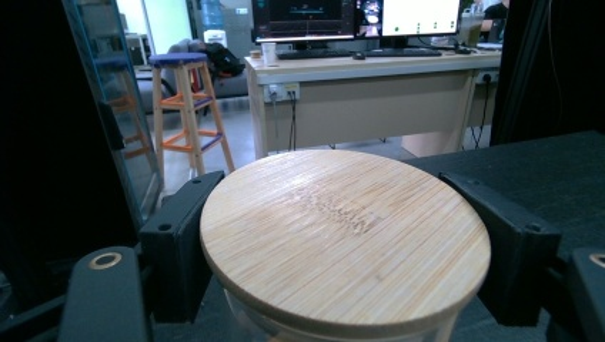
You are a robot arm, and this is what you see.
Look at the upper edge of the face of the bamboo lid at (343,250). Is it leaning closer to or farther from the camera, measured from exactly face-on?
Farther from the camera.
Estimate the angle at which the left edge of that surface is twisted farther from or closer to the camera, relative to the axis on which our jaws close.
Closer to the camera by 1°.
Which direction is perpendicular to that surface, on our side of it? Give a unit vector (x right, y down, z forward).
x=0.02, y=-0.86, z=-0.51
